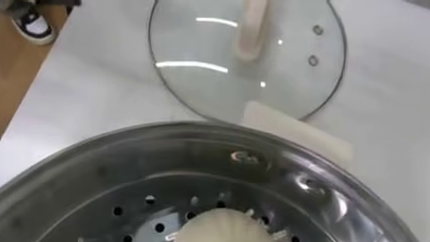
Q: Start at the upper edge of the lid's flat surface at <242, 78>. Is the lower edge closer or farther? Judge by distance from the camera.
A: Closer
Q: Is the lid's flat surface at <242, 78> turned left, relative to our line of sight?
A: No
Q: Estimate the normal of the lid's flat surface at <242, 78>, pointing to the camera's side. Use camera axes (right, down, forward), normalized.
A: (0.12, -0.46, -0.88)
